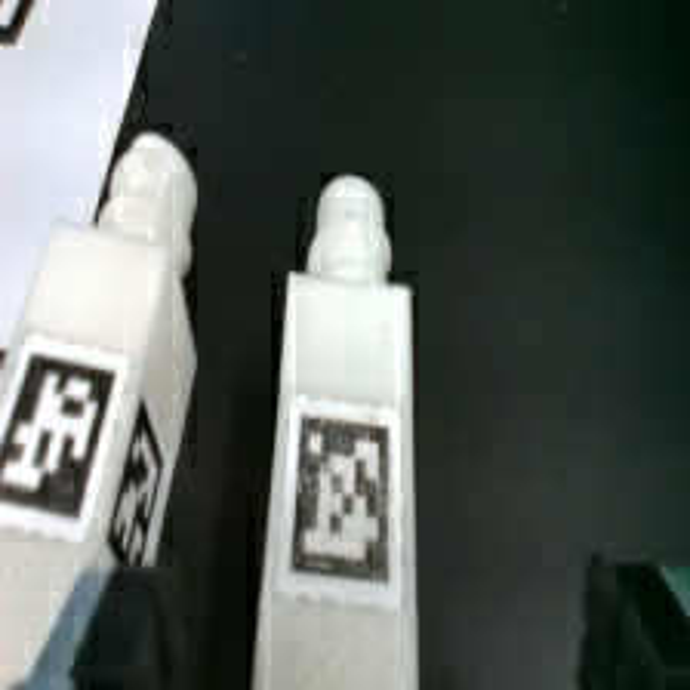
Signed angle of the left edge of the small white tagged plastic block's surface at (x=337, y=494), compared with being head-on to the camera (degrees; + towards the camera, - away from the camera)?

1

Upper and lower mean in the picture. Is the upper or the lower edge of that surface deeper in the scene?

The upper edge.

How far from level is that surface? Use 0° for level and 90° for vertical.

1°.

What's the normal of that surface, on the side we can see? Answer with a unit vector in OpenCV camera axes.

x=0.04, y=-0.56, z=-0.83

